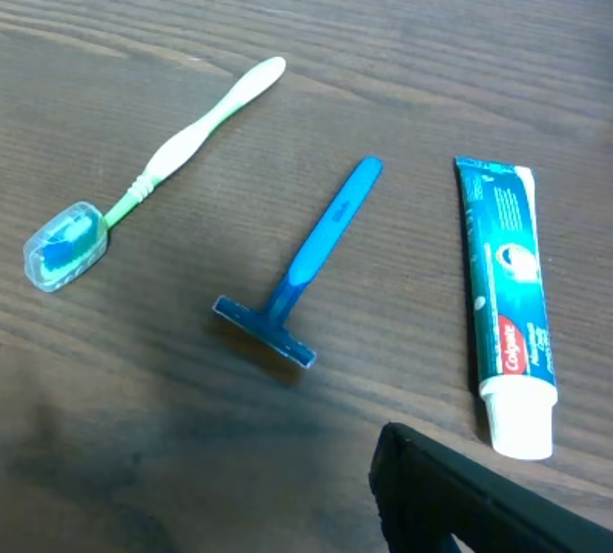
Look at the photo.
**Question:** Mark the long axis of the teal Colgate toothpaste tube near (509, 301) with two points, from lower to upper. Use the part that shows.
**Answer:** (523, 459) and (496, 150)

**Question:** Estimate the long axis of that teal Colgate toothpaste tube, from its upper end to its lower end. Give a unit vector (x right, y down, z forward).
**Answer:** [-0.13, 0.79, -0.60]

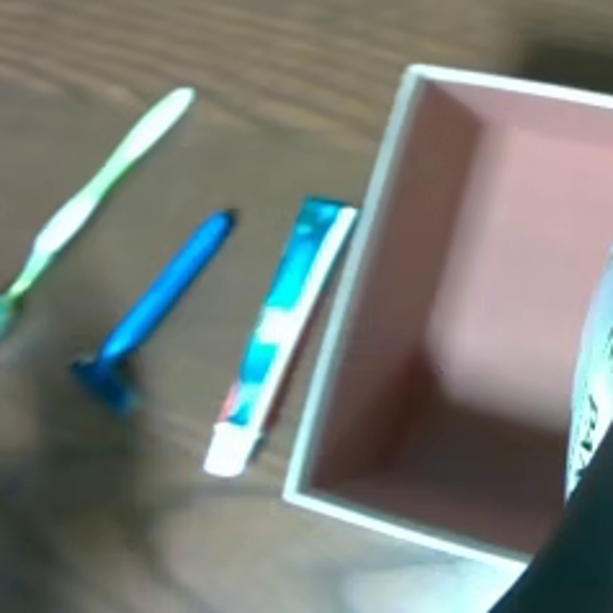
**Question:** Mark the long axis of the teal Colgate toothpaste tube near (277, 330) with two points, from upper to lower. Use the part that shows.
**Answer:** (332, 199) and (218, 475)

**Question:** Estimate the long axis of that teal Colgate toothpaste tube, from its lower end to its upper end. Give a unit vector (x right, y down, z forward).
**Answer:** [0.34, -0.94, -0.01]

